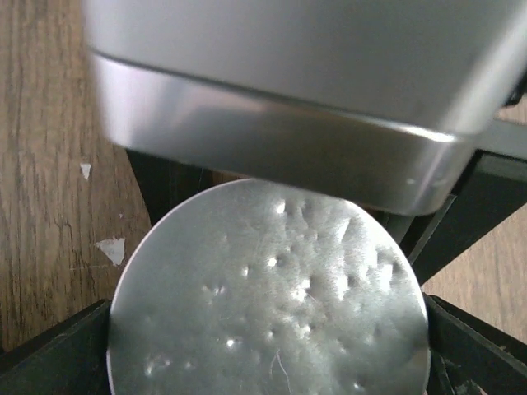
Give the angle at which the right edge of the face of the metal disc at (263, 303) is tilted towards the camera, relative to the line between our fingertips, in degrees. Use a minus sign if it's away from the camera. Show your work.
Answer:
Normal (right, down, forward): [0.01, -0.18, -0.98]
Line between the fingertips: [1.00, -0.01, -0.02]
Result: -1
